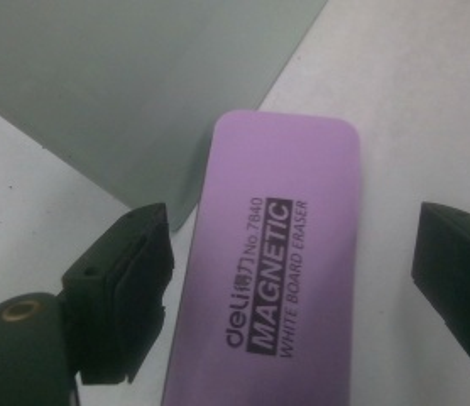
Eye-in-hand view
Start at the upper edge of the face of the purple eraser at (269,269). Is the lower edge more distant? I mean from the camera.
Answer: Nope
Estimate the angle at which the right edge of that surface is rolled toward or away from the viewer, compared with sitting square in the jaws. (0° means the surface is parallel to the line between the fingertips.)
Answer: 1 degree toward
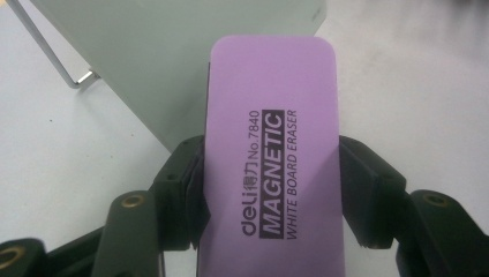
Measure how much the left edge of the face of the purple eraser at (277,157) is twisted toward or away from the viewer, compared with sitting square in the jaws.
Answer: 1 degree toward
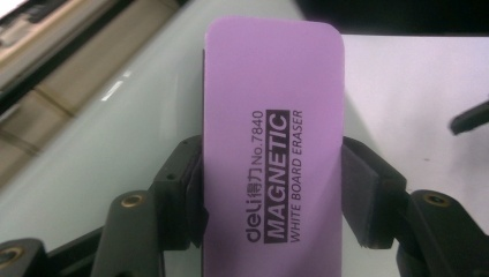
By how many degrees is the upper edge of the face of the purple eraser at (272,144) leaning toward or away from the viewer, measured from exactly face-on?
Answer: 1 degree away
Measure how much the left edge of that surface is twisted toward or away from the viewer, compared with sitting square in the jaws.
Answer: 4 degrees toward
